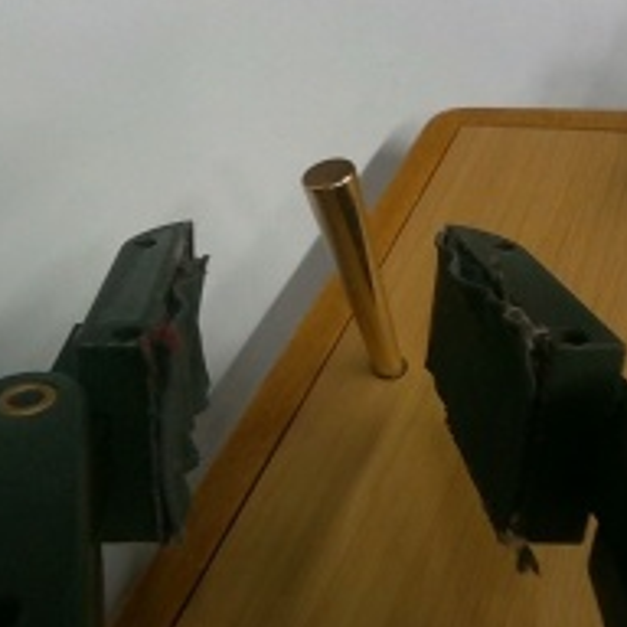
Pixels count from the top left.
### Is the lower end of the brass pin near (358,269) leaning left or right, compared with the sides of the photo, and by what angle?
Right by 17°

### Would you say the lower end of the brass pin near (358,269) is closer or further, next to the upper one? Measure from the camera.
Further

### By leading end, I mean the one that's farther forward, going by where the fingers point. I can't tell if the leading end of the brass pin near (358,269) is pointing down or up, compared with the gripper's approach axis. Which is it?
Down

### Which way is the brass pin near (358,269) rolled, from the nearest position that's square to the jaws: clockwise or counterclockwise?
Counterclockwise

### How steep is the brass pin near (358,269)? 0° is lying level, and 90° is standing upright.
48°

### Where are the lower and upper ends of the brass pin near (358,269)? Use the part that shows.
(392,379) and (324,160)

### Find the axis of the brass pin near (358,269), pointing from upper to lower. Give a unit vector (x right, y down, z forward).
[0.26, 0.68, 0.68]

